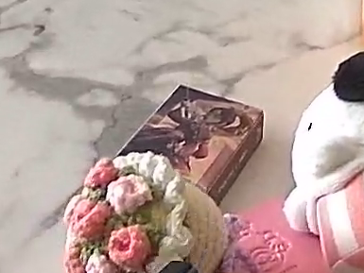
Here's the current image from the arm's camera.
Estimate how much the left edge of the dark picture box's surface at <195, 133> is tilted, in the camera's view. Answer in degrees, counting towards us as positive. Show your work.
Normal (right, down, forward): (-0.04, -0.75, -0.66)
Result: -3
